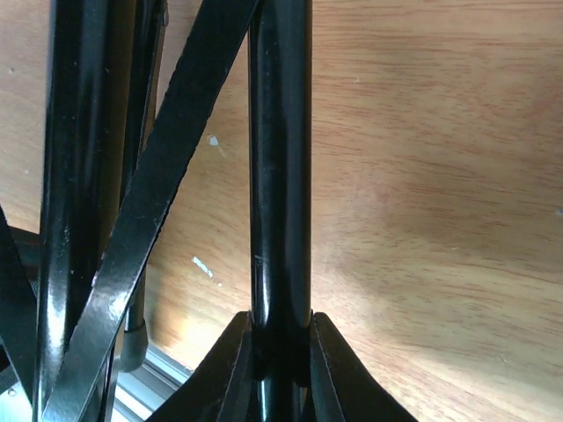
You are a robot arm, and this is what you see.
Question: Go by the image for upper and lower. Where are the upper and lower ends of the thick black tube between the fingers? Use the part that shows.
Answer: (279, 0) and (282, 420)

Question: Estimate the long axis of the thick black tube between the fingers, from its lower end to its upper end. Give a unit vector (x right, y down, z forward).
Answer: x=-0.01, y=-0.99, z=-0.13

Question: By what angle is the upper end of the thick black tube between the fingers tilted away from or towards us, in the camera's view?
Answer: 10° towards us

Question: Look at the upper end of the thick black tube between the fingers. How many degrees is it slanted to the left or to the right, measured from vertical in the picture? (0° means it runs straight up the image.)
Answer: 0°

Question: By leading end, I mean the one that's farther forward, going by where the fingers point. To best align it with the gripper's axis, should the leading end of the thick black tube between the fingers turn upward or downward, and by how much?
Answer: turn it 71° downward

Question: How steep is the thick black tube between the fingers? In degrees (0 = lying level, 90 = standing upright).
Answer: 3°

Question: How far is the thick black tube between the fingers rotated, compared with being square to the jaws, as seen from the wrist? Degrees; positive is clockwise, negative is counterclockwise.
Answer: 0

